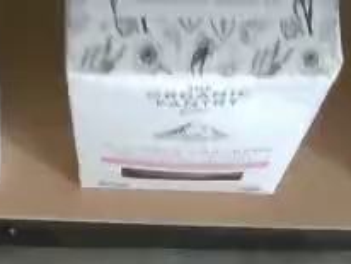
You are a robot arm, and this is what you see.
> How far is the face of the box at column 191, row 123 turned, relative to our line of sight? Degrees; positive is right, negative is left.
-1
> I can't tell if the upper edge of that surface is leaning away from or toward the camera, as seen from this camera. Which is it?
Toward the camera.
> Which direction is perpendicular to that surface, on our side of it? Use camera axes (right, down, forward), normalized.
(-0.01, 0.94, -0.33)
